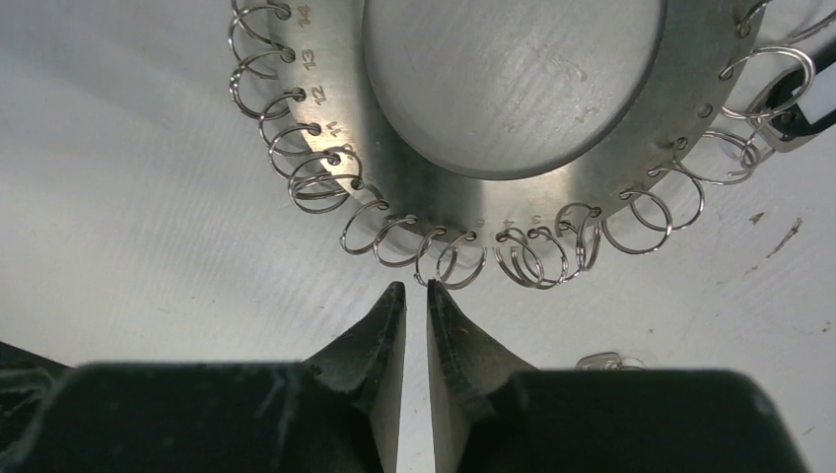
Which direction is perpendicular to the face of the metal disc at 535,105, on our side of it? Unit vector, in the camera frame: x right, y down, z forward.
[-0.04, 0.50, -0.86]
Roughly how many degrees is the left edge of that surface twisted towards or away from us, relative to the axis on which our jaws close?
3° away.
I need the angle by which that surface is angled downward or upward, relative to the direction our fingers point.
21° up.
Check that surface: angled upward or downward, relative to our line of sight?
Down.
